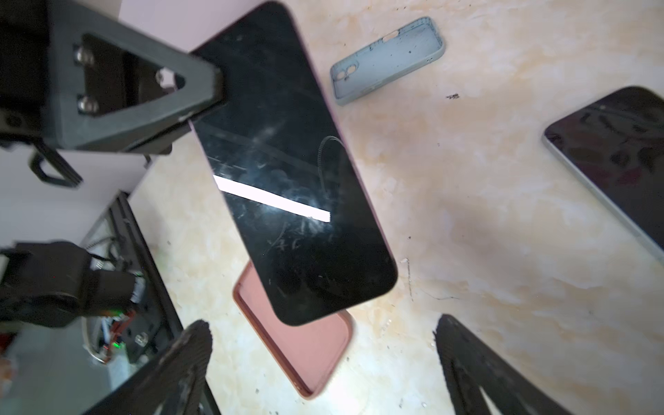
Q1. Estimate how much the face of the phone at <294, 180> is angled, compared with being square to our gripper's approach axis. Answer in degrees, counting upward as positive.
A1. 22

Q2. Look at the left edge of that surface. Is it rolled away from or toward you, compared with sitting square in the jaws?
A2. away

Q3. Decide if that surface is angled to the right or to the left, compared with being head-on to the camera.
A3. left

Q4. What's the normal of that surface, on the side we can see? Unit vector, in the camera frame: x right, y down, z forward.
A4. (-0.12, 0.13, -0.98)

